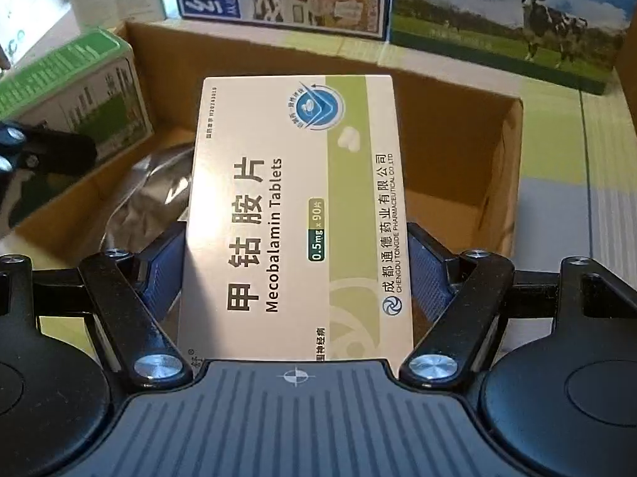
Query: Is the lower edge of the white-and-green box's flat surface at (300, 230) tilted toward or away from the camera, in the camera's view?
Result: toward
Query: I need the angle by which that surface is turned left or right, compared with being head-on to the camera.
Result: 2° left
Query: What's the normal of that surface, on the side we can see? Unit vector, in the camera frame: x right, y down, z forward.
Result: x=-0.01, y=-0.27, z=-0.96
